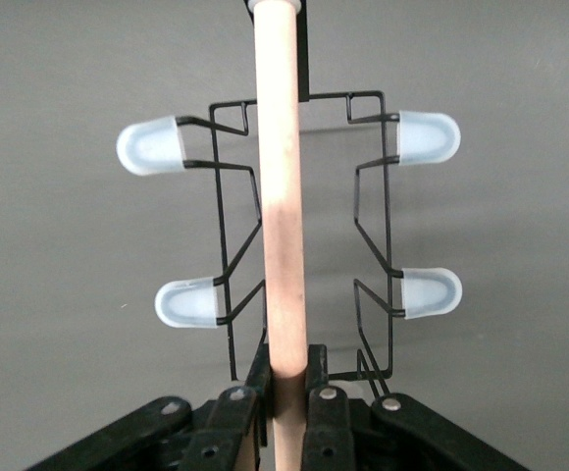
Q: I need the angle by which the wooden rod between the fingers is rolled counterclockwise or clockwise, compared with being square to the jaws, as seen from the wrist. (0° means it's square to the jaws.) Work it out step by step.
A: Ends: lower (292, 470); upper (273, 0)
Axis, upper to lower (right, down, forward): (0.04, 0.99, 0.14)
Fingers: (0.09, -0.08, 0.99)
Result: 0 deg
